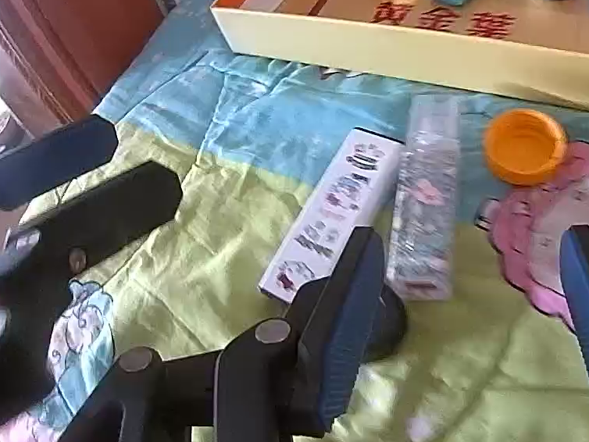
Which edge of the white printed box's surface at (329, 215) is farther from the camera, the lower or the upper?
upper
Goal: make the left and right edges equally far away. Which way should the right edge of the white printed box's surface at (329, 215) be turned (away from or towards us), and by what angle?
turn it 21° away from us
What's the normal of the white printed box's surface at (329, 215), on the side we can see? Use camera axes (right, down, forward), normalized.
x=-0.38, y=-0.45, z=-0.81
